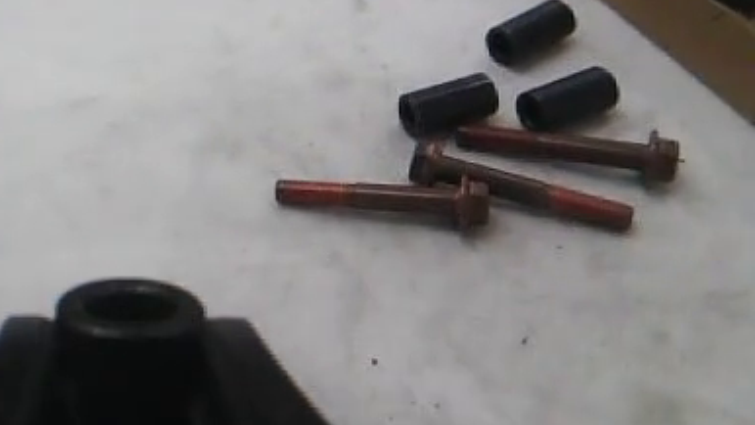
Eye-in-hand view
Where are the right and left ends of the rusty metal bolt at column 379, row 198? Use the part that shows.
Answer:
column 488, row 207 and column 276, row 189
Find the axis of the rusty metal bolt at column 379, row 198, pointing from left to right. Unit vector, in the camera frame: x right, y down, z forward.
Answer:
x=0.99, y=0.08, z=-0.07
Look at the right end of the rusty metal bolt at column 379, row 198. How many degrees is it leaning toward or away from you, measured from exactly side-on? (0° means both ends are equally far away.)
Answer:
4° toward me
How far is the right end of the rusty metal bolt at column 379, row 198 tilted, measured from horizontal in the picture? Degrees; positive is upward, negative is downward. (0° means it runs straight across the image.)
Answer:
-5
